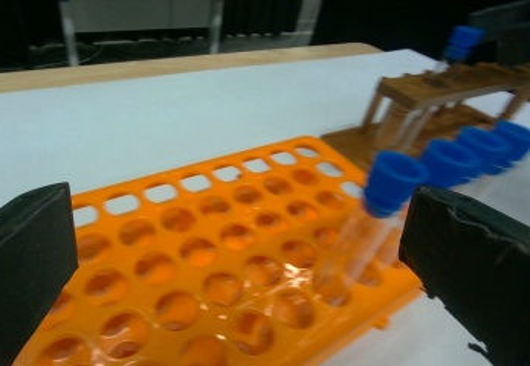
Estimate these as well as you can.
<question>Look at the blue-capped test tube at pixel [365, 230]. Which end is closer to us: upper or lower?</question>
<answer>upper</answer>
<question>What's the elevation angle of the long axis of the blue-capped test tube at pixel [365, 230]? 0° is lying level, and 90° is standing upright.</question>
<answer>83 degrees</answer>
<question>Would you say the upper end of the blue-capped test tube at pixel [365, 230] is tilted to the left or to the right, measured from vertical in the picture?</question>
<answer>right</answer>
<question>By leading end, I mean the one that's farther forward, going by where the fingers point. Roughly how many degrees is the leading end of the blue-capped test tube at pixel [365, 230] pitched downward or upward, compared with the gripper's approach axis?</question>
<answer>62 degrees down</answer>
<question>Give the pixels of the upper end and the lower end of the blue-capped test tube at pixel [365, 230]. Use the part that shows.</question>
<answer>[408, 156] and [323, 300]</answer>
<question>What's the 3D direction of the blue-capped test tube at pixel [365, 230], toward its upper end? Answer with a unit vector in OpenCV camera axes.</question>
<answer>x=0.13, y=-0.70, z=-0.71</answer>
